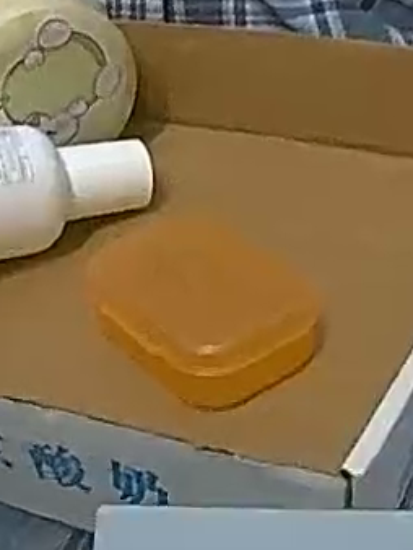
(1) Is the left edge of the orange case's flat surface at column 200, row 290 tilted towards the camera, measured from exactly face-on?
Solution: No.
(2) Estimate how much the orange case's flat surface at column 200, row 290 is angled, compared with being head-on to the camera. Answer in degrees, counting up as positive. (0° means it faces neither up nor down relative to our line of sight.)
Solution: 51
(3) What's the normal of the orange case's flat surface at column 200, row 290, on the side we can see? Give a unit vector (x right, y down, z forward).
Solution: (-0.11, -0.79, -0.61)
